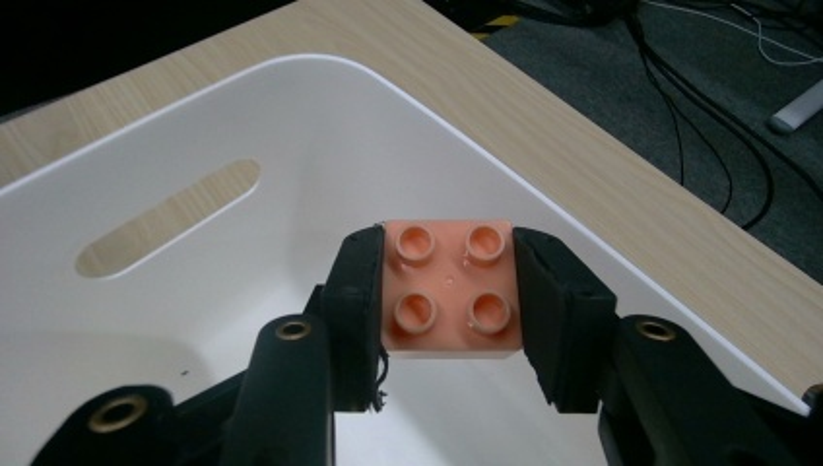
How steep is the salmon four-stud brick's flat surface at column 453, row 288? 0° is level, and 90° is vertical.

6°.

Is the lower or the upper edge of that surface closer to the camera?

Lower.

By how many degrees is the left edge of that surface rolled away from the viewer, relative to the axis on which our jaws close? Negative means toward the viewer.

2

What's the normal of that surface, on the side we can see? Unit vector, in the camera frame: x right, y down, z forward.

[-0.03, -0.43, -0.90]

